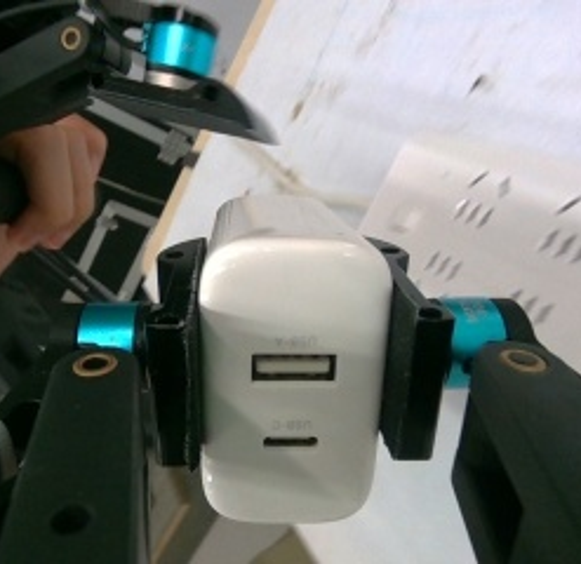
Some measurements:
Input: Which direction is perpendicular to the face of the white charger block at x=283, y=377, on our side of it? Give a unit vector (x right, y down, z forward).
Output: [0.10, 0.26, -0.96]
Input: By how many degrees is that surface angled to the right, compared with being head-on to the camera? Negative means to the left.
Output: 5
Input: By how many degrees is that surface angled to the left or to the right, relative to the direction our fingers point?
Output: 1° to the left.
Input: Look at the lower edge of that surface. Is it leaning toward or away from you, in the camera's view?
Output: Away from me.
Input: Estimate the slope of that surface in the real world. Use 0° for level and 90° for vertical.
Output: 65°.
